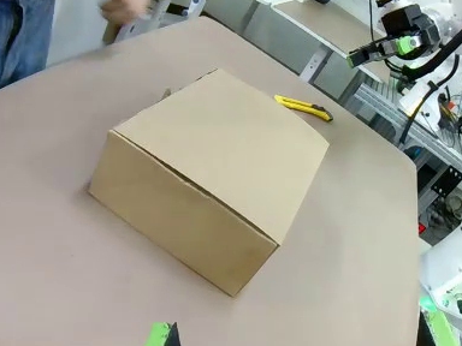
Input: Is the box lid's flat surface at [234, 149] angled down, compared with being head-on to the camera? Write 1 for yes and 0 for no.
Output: 0
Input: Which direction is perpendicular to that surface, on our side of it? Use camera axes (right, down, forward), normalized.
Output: x=0.44, y=-0.71, z=-0.55
